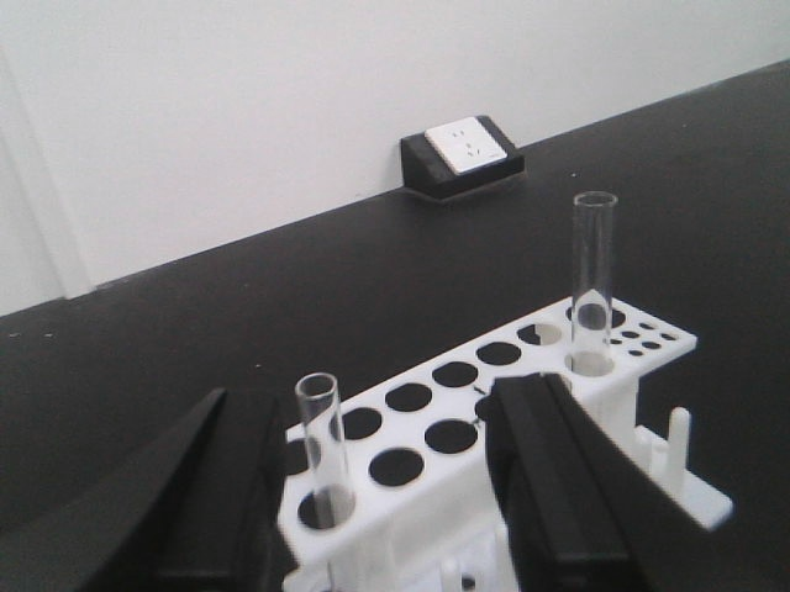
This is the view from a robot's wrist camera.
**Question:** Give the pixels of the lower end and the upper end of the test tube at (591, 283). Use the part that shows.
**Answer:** (592, 375) and (591, 191)

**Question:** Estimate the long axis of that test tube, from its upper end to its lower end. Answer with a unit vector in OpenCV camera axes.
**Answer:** (0.15, 0.85, 0.50)

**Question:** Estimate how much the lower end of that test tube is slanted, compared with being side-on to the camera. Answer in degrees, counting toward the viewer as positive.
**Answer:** -31

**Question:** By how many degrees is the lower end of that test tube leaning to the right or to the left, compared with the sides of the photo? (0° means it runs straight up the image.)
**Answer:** 0°

